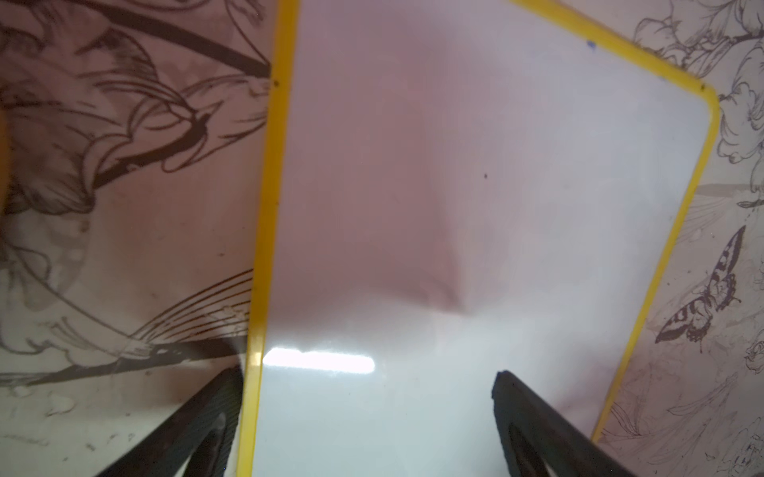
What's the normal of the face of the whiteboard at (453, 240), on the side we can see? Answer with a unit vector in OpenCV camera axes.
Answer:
(0.33, 0.26, -0.91)
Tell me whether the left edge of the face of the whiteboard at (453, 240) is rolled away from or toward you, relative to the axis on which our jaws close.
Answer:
toward
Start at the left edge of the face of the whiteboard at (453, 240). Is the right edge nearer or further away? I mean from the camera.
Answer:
further away
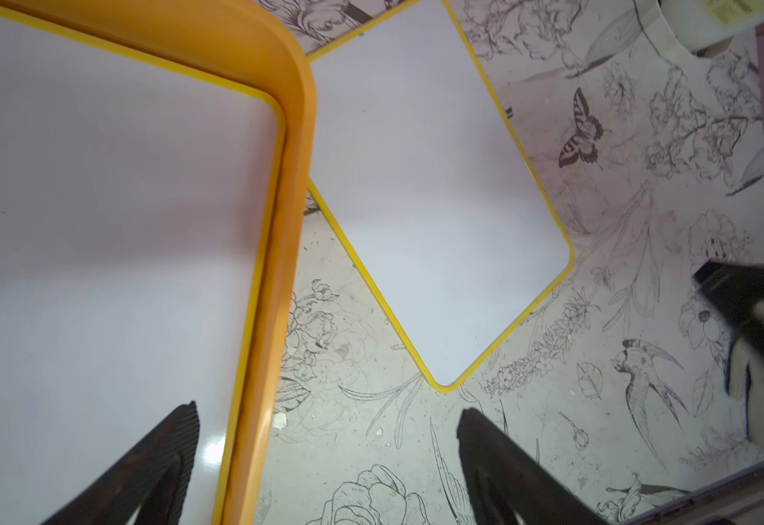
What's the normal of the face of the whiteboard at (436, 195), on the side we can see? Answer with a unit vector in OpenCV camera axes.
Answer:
(0.43, -0.01, -0.90)
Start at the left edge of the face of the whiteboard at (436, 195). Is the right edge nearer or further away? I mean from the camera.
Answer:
further away
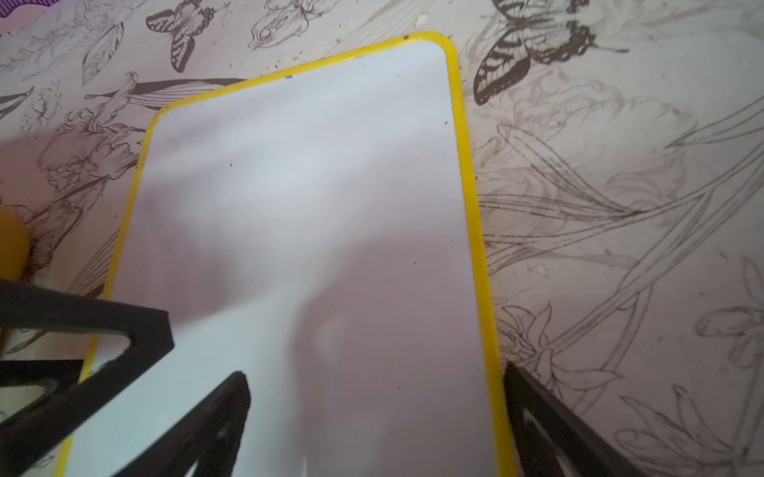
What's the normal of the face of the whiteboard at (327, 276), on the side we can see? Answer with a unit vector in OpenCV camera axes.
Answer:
(-0.23, -0.28, -0.93)
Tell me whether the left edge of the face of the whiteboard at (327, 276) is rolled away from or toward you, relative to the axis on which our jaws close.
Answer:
away
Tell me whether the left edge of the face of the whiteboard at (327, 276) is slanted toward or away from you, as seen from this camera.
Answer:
away
